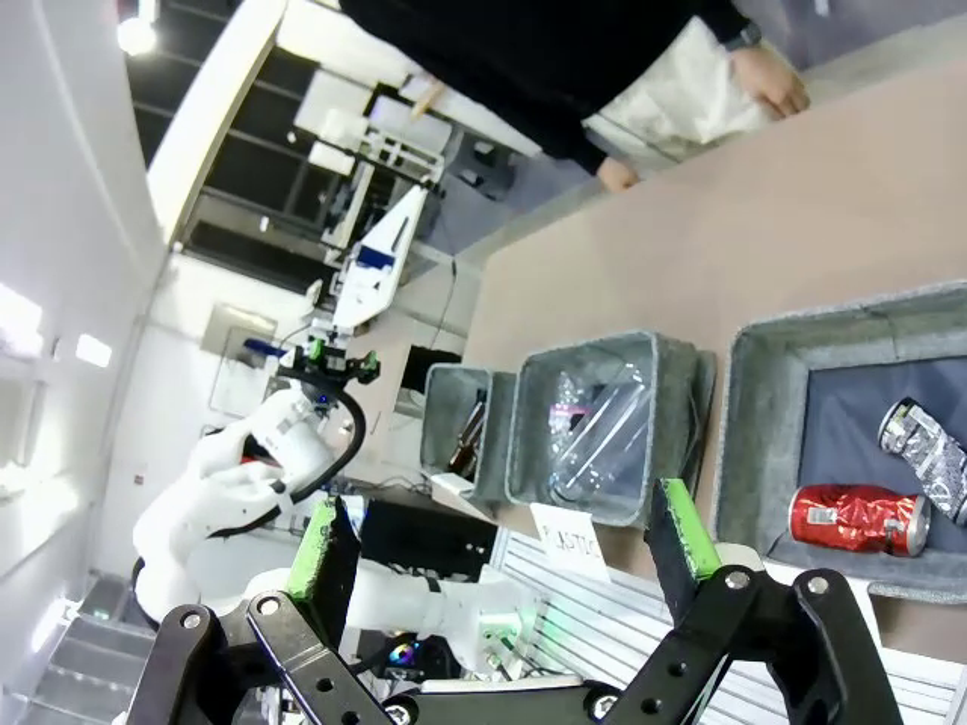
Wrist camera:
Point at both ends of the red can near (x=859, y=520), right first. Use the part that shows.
(x=928, y=525) and (x=788, y=513)
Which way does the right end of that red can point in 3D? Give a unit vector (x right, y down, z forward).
x=0.54, y=-0.06, z=-0.84
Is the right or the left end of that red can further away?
left
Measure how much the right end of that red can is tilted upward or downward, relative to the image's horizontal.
down by 5 deg
